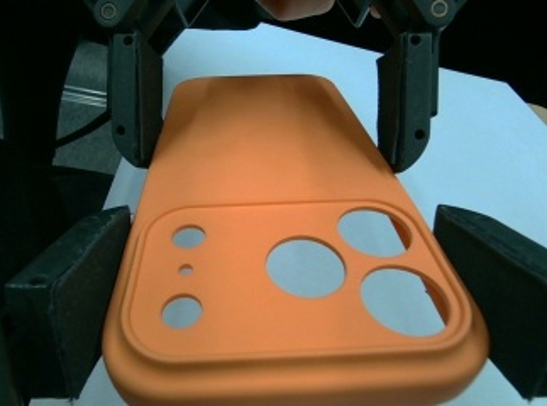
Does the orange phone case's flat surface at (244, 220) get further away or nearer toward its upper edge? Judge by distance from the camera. further away
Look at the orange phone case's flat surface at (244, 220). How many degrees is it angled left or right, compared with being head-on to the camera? 0 degrees
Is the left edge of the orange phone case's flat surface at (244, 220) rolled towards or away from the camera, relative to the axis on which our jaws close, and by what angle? 0 degrees
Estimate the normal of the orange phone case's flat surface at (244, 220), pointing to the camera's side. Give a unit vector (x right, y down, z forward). x=0.05, y=-0.75, z=-0.66
